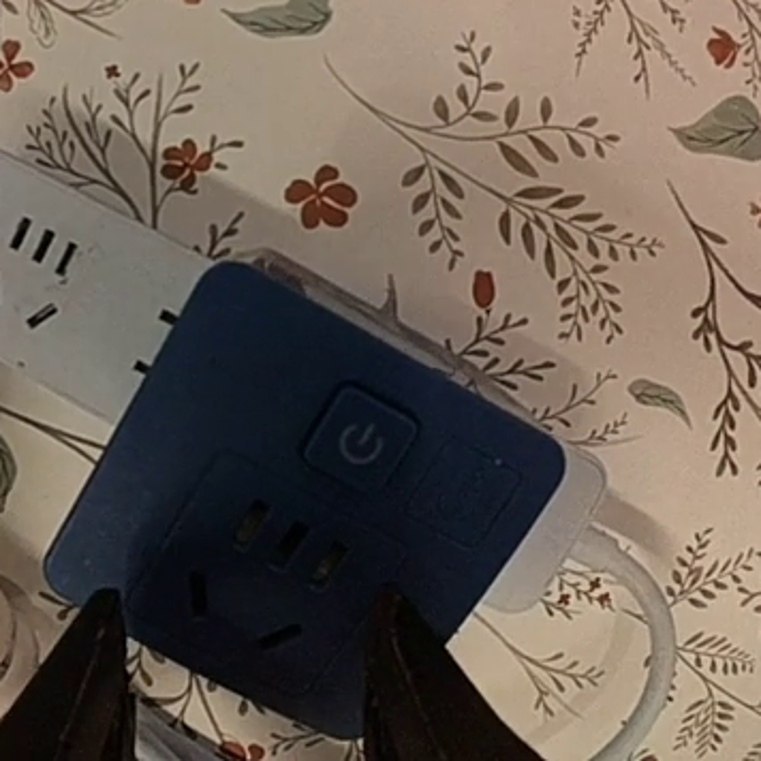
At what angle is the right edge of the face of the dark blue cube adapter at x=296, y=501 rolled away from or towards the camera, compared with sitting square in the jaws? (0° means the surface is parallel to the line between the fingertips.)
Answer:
towards by 6°
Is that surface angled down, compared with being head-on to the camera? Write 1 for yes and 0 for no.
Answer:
1
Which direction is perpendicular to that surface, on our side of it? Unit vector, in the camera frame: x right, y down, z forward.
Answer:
[0.09, 0.16, -0.98]
